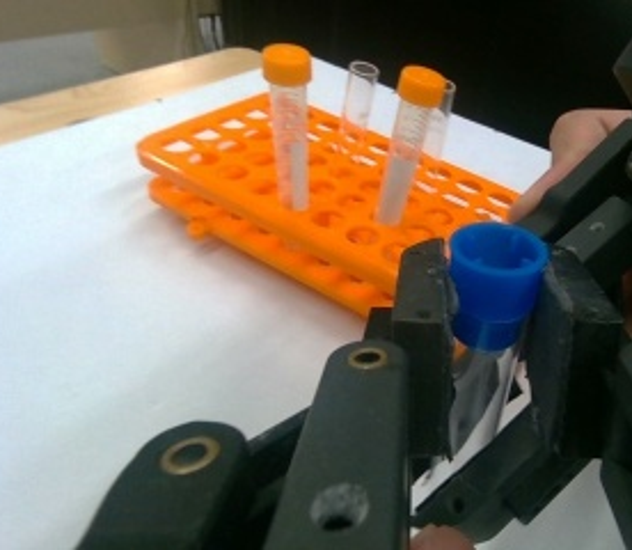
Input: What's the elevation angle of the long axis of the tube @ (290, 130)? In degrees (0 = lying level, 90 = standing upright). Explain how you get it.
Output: Ends: lower (294, 209); upper (285, 44)
Axis, upper to lower (right, down, forward): (0.01, 0.70, 0.72)
Up: (0.02, -0.74, -0.68)
Result: 86 degrees.
